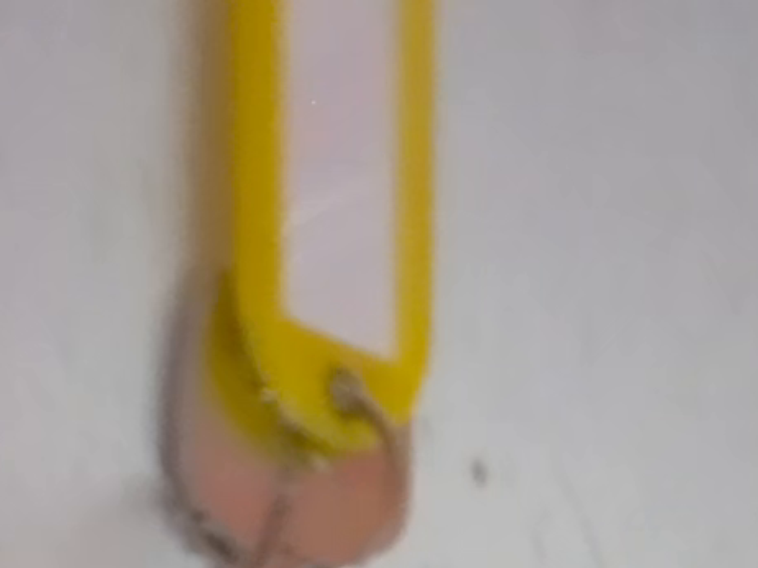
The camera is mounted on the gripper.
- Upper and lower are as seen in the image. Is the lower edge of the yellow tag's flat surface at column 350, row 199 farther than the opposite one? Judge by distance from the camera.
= No.
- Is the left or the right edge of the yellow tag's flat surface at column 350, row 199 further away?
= The right edge.
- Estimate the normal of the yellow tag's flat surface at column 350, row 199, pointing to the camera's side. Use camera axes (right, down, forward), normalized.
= (0.60, -0.32, -0.73)
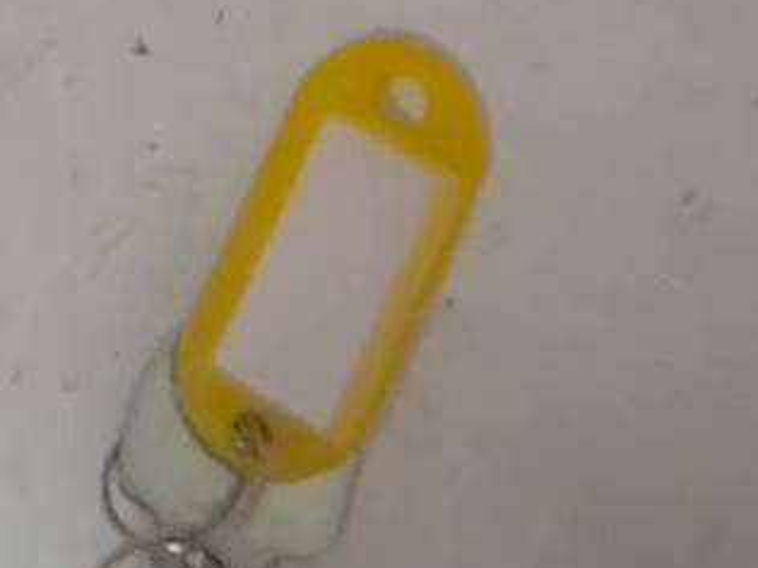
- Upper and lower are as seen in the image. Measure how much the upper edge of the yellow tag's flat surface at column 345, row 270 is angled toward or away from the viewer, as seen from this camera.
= 9° away from the viewer.
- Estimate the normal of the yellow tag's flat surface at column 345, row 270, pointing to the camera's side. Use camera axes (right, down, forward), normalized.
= (0.16, -0.15, -0.98)
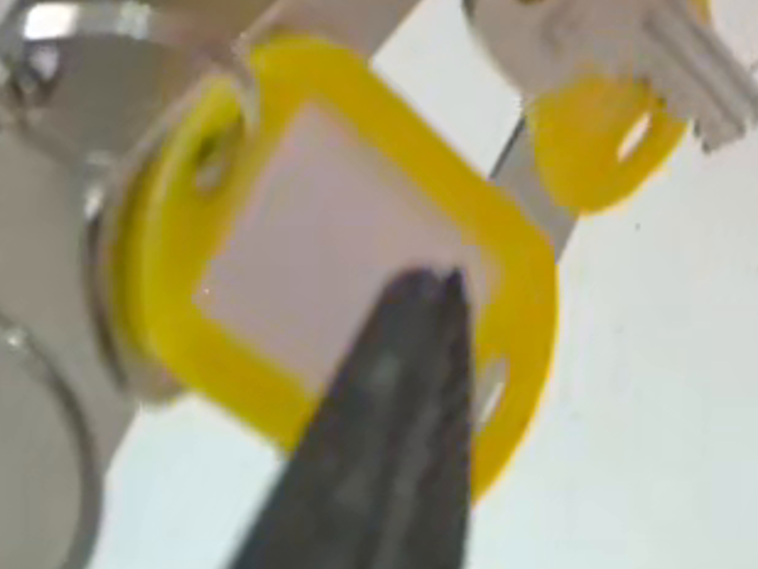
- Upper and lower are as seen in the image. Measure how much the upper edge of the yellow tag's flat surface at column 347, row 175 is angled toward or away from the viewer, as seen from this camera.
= 18° toward the viewer.
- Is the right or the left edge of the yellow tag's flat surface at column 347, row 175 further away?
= The right edge.
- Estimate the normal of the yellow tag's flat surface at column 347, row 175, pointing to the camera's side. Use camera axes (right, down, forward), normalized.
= (0.51, 0.30, -0.80)
